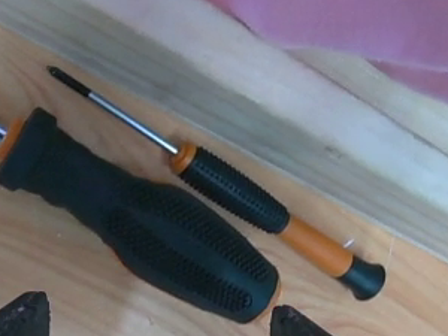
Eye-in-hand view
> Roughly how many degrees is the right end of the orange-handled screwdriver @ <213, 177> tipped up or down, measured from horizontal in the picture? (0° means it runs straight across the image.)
34° down
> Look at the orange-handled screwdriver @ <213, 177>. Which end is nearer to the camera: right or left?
left
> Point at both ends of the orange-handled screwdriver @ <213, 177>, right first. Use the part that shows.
<379, 289> and <49, 66>
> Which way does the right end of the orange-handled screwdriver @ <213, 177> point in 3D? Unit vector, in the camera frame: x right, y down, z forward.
x=0.77, y=0.53, z=0.35
